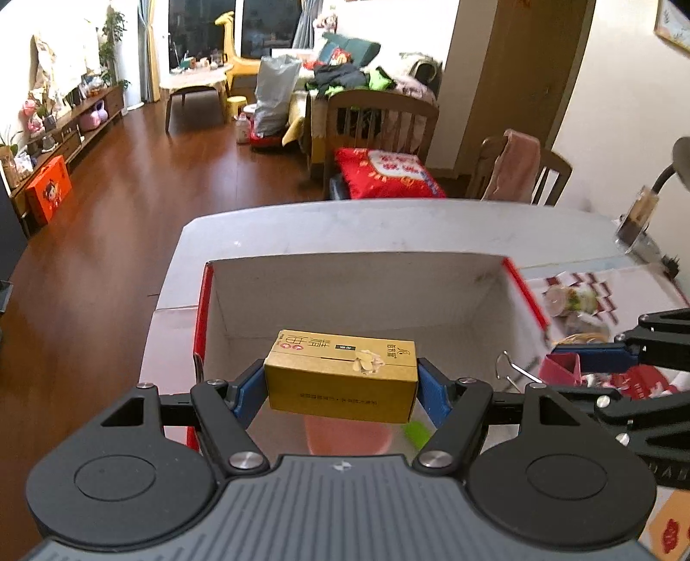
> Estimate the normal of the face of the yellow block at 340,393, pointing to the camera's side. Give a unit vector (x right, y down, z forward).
[-0.13, 0.32, -0.94]
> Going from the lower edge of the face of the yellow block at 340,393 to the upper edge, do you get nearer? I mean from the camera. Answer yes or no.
yes
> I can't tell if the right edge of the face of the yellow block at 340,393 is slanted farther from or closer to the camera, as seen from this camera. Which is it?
closer
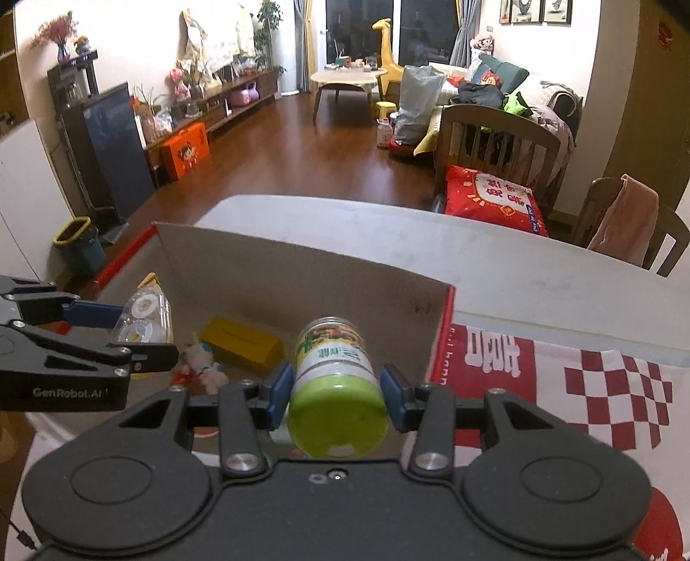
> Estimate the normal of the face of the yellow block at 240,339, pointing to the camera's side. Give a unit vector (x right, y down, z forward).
[-0.04, -0.61, -0.79]
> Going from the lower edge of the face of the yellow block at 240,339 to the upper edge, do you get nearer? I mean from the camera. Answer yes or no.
no
